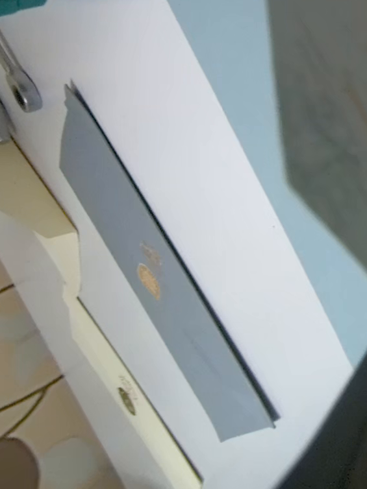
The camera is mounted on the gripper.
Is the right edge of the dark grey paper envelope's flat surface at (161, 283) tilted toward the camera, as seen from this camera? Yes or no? yes
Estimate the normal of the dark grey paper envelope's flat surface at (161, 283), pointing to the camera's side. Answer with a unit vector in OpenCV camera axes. [-0.84, 0.46, -0.29]
